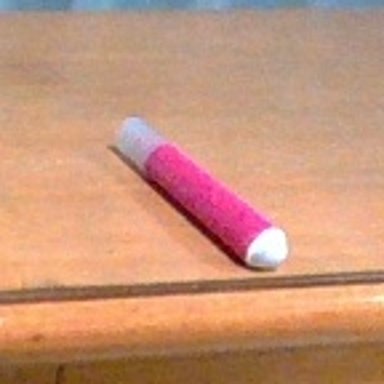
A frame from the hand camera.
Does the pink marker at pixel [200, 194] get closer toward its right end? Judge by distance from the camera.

Yes

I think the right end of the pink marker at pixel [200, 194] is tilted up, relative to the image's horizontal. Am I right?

No

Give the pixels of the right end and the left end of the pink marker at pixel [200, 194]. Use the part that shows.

[281, 262] and [119, 128]

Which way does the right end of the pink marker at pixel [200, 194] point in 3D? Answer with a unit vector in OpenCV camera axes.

[0.50, 0.43, -0.75]

